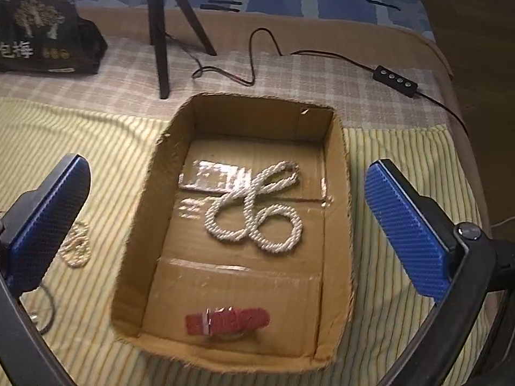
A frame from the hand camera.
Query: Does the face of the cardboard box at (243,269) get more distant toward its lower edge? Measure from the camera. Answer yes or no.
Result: no
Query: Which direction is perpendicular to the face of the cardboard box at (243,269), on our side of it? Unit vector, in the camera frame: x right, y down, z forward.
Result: x=0.03, y=-0.45, z=-0.89
